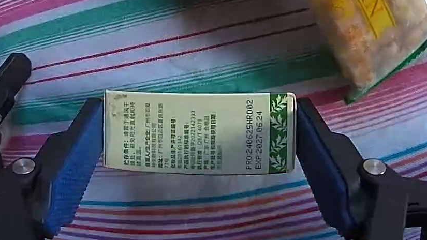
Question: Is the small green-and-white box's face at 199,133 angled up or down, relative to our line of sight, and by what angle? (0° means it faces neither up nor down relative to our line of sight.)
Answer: 4° down.

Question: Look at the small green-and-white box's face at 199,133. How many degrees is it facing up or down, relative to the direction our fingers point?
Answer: 32° up.

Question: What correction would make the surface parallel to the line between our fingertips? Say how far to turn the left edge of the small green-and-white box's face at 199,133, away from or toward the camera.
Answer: Turn it 6° toward the camera.

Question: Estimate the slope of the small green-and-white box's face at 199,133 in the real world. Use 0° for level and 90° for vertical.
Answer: 7°.

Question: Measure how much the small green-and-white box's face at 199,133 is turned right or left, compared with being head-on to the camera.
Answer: 5° left.

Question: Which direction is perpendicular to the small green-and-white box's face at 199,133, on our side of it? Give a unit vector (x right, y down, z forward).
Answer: [-0.05, 0.02, -1.00]

